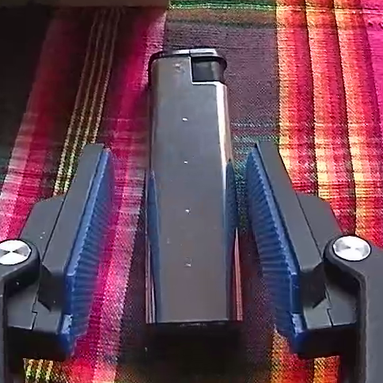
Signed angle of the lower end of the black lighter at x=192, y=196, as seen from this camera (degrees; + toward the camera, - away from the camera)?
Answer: 22
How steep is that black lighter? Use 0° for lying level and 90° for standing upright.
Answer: 0 degrees.
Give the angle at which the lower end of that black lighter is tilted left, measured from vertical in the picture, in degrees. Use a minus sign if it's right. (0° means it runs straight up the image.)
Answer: -2
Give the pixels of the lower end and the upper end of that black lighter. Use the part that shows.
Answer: x=196, y=341 and x=186, y=49
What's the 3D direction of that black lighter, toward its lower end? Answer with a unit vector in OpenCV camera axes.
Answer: [0.03, 0.94, -0.35]
